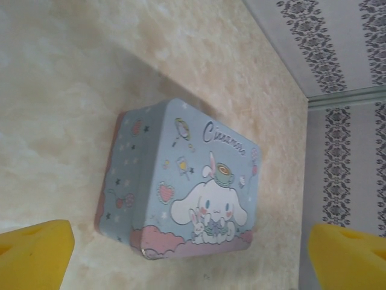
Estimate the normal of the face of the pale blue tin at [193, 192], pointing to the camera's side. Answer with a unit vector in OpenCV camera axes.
x=0.75, y=-0.03, z=-0.66
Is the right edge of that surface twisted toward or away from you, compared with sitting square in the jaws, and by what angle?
48° away from me
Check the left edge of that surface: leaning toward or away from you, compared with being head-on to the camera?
toward me
